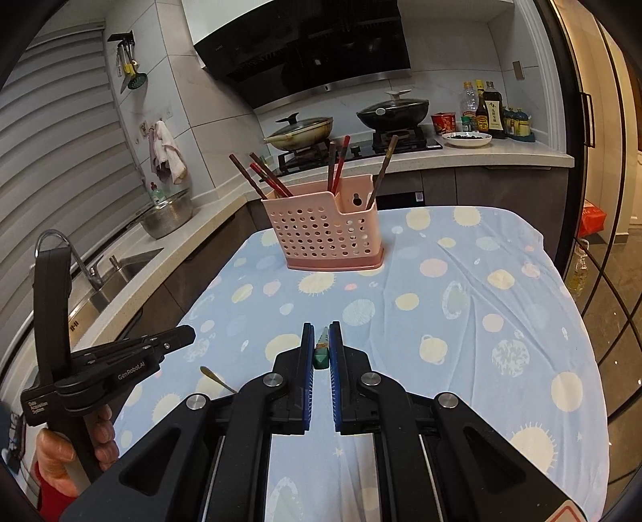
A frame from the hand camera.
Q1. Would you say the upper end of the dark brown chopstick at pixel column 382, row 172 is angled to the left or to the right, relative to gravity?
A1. right

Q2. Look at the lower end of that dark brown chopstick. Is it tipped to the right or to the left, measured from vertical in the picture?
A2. left

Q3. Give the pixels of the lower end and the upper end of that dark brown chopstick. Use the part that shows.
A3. column 367, row 210 and column 396, row 134

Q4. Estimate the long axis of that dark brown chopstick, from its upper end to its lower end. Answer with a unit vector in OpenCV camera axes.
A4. (-0.29, 0.84, 0.46)

